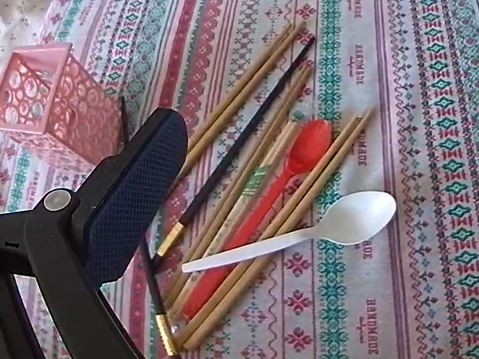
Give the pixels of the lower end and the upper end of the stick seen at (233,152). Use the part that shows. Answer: (153,265) and (315,37)
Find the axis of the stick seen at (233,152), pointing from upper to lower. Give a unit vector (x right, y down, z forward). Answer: x=-0.57, y=0.82, z=-0.08
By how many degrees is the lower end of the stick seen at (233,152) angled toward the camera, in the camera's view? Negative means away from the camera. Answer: 8
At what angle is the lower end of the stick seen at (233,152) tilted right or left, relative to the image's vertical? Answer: Left by 35°
